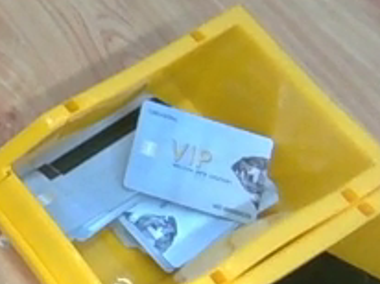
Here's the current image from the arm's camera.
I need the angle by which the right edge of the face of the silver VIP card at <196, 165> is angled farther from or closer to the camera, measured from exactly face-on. farther from the camera by 39°
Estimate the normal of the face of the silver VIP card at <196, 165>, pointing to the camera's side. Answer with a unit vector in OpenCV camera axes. (0.62, -0.04, -0.78)
